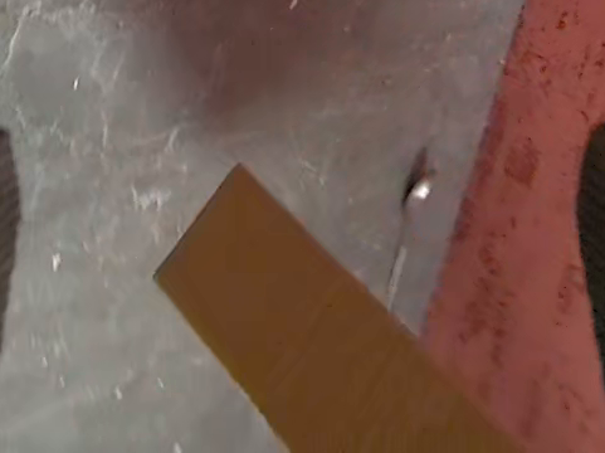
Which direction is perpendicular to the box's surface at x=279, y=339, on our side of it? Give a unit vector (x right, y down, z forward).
(-0.20, -0.24, -0.95)
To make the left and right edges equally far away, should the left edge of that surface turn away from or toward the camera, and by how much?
turn it toward the camera by 13 degrees
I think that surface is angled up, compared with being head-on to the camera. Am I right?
yep
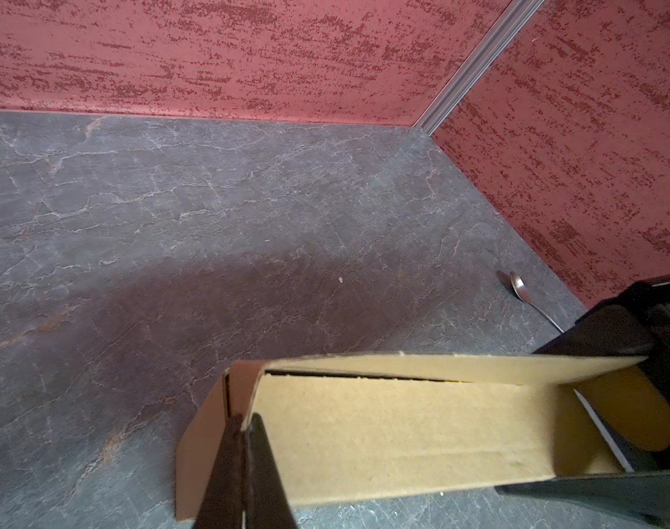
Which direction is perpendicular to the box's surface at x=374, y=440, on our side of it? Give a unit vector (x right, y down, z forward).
(0.52, -0.54, -0.66)
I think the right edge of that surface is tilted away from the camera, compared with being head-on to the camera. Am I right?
yep
